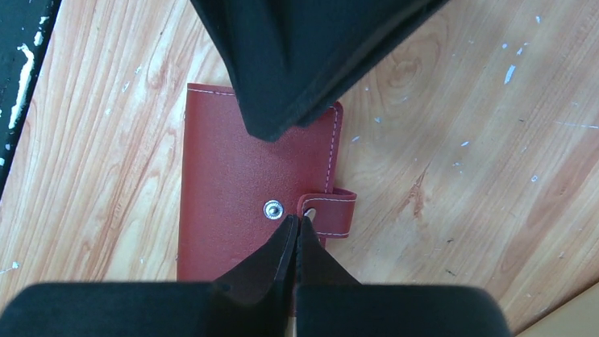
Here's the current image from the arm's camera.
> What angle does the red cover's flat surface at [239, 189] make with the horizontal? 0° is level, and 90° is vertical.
6 degrees.
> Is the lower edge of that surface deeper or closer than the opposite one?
Deeper.
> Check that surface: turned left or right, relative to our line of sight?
Left.
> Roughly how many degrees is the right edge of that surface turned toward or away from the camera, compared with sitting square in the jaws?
9 degrees toward the camera.
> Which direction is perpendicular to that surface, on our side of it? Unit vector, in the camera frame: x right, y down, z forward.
[-0.19, 0.15, -0.97]
